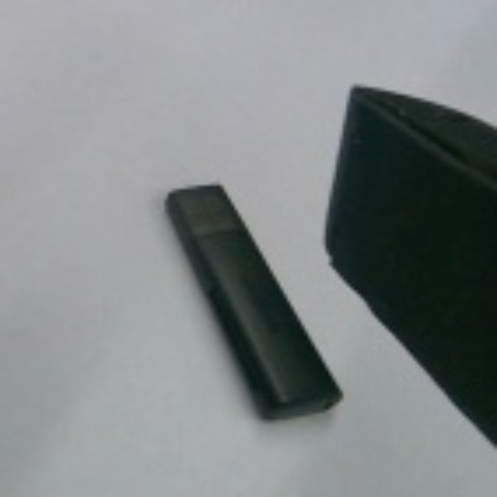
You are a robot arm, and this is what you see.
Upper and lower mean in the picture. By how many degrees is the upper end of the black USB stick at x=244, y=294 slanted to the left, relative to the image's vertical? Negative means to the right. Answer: 27
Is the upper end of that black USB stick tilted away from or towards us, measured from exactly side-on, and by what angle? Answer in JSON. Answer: {"direction": "away", "degrees": 25}
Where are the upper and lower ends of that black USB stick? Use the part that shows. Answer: x=189, y=185 and x=306, y=416
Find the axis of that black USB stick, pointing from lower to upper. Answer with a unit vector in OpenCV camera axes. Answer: x=-0.38, y=-0.81, z=0.45
